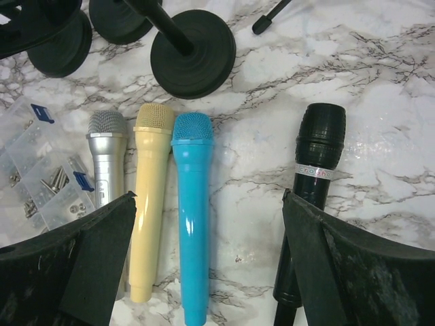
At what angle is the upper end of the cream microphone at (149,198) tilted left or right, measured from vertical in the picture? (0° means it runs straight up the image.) Right by 4°
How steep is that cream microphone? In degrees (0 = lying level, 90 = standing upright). 5°
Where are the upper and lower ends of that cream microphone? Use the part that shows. (156,103) and (142,301)
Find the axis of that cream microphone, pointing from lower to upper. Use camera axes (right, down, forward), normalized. (0.09, -0.99, -0.06)
